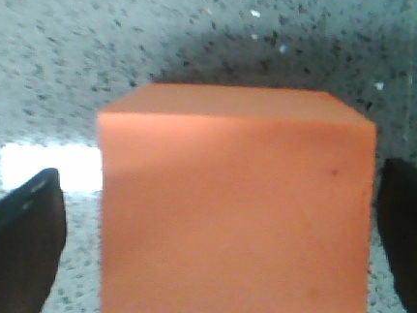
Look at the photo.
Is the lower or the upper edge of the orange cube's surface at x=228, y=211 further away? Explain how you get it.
Normal (right, down, forward): [-0.05, 0.26, -0.96]
Result: Lower.
